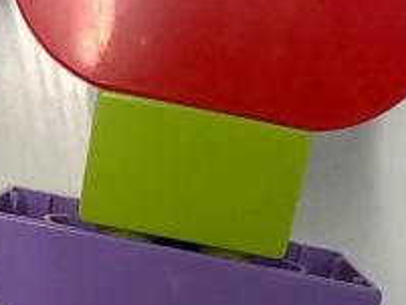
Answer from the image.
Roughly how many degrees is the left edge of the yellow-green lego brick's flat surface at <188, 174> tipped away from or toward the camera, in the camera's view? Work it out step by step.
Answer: Normal (right, down, forward): (0.03, 0.11, -0.99)
Result: toward by 1 degree
